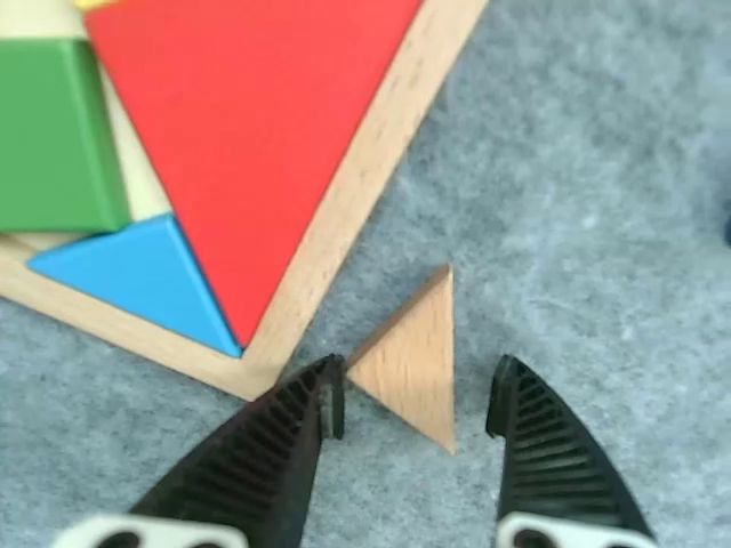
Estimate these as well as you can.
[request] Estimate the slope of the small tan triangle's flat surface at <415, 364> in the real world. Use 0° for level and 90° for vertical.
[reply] 5°
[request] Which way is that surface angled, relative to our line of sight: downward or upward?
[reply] down
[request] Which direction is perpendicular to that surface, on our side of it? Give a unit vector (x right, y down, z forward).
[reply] [-0.11, 0.36, -0.93]
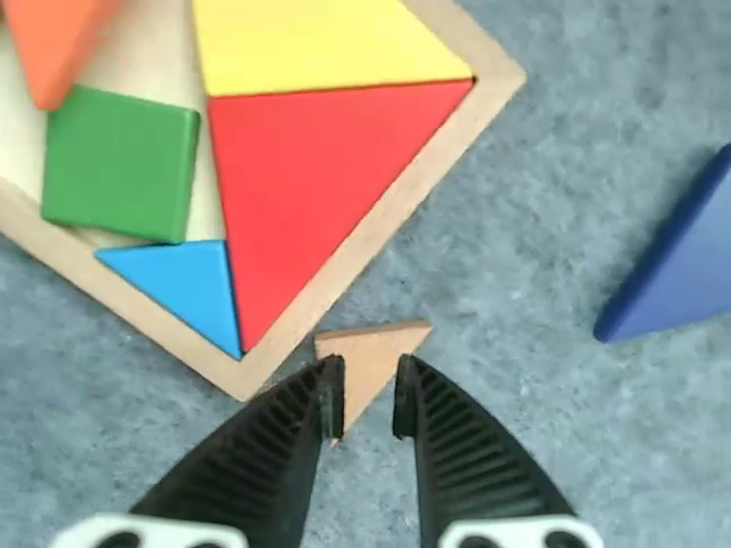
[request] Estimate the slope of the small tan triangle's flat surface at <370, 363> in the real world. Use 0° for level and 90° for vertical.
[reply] 4°
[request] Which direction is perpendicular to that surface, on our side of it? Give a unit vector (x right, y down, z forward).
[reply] [0.03, 0.28, -0.96]
